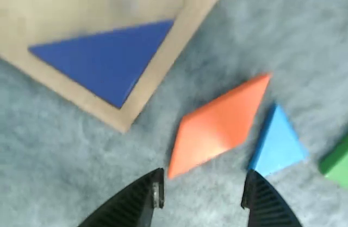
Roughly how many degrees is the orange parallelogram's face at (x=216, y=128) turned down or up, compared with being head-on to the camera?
25° down.
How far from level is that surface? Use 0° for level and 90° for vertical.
2°.
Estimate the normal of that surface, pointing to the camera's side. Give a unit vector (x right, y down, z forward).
(-0.06, 0.37, -0.93)
